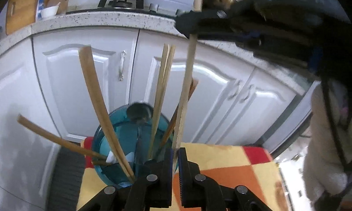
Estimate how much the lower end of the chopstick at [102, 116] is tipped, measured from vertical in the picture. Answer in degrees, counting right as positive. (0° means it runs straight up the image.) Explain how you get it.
Ends: lower [133, 181]; upper [84, 46]
Result: 20
